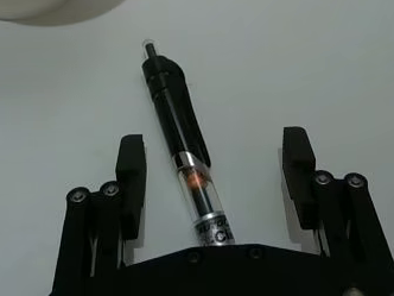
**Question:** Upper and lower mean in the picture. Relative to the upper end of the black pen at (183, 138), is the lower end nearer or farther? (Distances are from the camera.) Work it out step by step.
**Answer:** Ends: lower (219, 248); upper (151, 39)
Axis, upper to lower (right, down, forward): x=0.32, y=0.89, z=-0.31
Result: nearer

